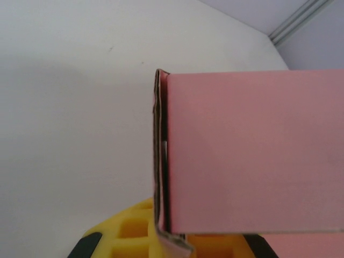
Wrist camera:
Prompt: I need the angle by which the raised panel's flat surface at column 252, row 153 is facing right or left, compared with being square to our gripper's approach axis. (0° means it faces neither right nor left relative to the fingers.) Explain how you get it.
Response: Normal (right, down, forward): x=0.00, y=-0.26, z=-0.97
Fingers: x=0.01, y=-0.44, z=0.90
Result: 1° right.

